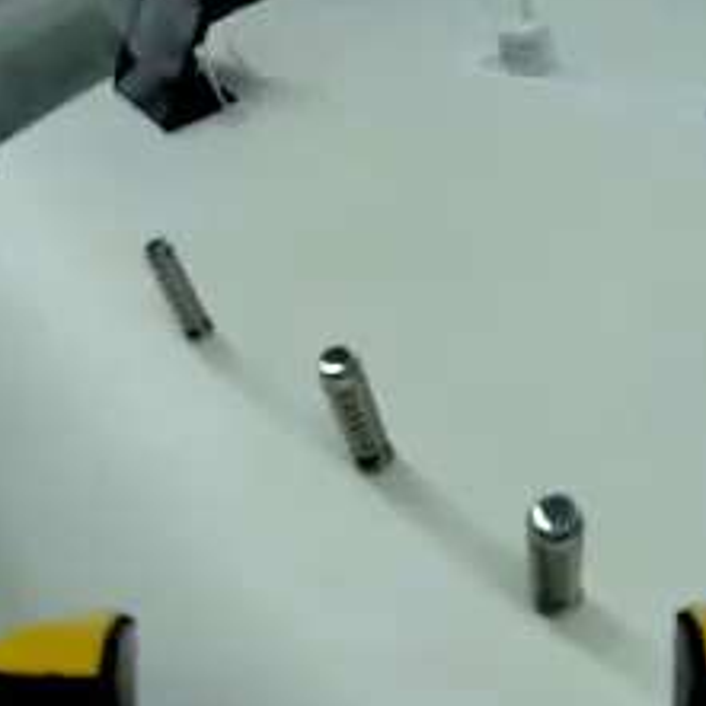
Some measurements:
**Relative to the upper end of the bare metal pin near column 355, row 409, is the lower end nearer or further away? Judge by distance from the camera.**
further away

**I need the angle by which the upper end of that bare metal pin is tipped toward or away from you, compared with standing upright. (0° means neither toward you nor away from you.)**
1 deg away

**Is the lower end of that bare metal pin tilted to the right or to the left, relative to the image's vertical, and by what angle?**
22 deg right

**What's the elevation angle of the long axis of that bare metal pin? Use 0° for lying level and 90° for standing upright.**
89 deg

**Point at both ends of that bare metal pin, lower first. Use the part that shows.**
column 379, row 469 and column 331, row 348

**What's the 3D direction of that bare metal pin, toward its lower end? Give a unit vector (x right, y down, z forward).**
x=0.25, y=0.69, z=0.68

